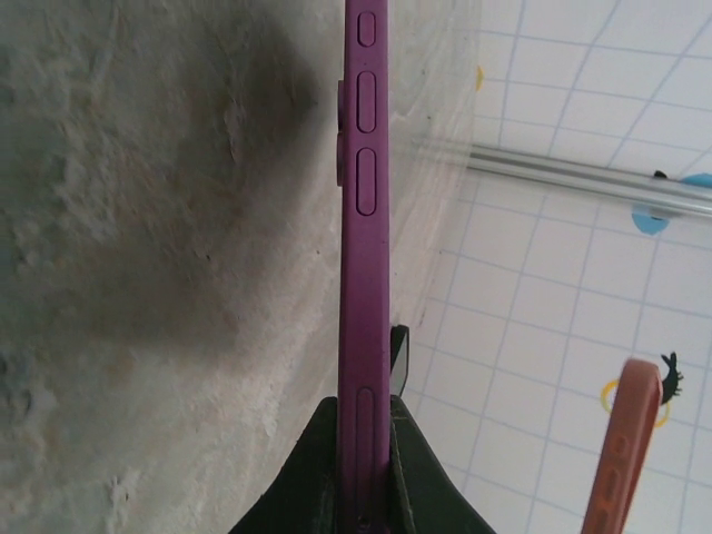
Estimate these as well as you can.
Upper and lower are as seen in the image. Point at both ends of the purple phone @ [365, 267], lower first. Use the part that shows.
[366, 533] and [364, 0]
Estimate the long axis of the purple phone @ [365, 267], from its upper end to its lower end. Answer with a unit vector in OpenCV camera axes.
(0.00, 0.98, -0.18)
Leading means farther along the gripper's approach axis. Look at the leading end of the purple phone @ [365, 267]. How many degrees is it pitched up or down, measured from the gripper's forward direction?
53° up.
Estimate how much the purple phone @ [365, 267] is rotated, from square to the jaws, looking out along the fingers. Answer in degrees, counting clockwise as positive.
1
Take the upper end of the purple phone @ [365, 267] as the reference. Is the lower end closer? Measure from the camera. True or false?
True.
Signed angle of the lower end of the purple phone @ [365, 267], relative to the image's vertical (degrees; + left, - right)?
0
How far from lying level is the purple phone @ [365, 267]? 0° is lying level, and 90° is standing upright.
17°.
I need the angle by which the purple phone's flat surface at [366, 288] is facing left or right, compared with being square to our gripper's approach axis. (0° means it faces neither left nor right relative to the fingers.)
10° right.
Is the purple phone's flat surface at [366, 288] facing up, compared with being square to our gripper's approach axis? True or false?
True.
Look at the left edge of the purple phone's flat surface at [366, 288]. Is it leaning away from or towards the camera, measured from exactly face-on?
Towards the camera.
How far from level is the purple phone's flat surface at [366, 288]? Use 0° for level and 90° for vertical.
69°.
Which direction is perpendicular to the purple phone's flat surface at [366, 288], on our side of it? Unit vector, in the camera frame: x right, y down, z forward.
(0.13, -0.18, -0.98)
